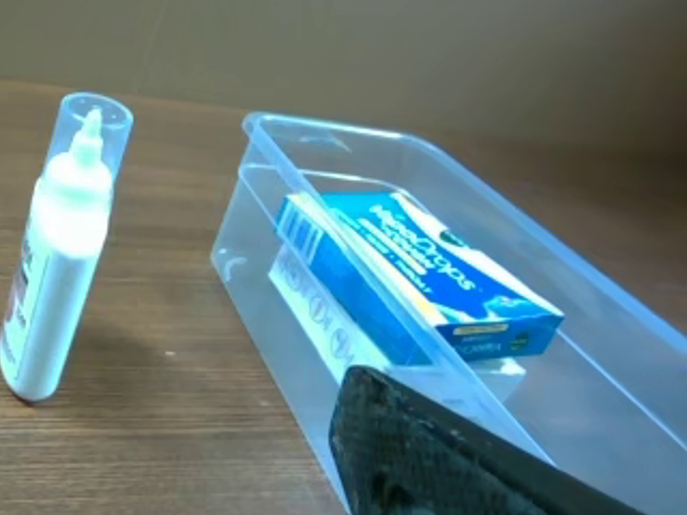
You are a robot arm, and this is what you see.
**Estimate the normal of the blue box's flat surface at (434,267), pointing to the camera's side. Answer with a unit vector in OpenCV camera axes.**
(0.40, -0.78, -0.49)

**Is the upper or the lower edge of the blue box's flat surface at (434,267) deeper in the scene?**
upper

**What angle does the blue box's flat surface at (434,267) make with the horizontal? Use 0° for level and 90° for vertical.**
2 deg

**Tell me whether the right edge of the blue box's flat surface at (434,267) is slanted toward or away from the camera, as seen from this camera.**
away

